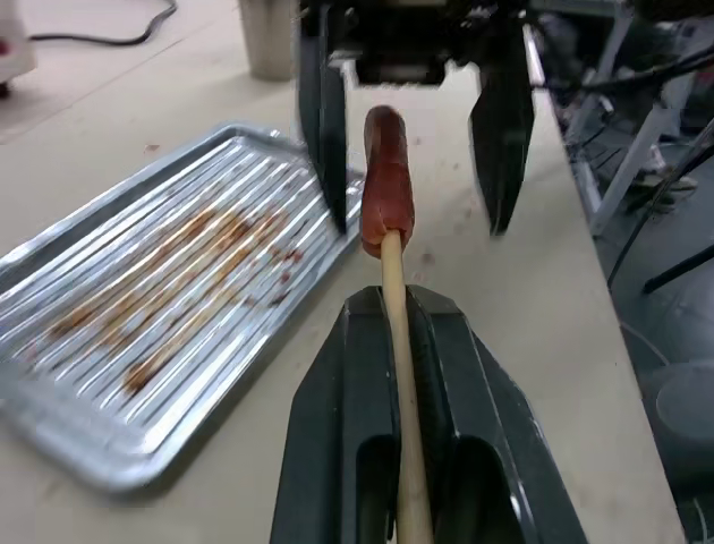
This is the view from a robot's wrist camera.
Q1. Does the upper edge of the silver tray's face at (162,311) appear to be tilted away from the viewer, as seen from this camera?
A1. Yep.

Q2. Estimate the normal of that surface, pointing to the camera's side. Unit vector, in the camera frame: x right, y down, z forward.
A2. [0.05, -0.71, -0.70]

